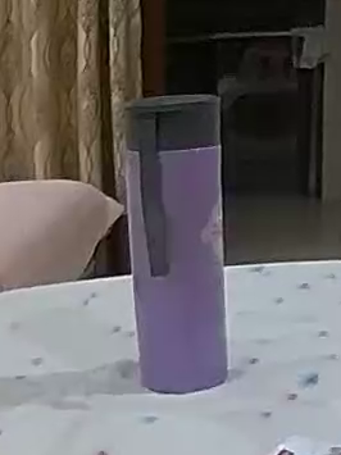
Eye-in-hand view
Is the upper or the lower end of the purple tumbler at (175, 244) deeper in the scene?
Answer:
the lower end
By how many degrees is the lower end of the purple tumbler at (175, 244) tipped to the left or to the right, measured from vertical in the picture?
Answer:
to the right by 2 deg
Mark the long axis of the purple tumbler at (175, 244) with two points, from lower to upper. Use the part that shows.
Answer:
(184, 392) and (172, 97)
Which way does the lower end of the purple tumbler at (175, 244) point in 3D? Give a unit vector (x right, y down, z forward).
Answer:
(0.05, 0.97, 0.24)
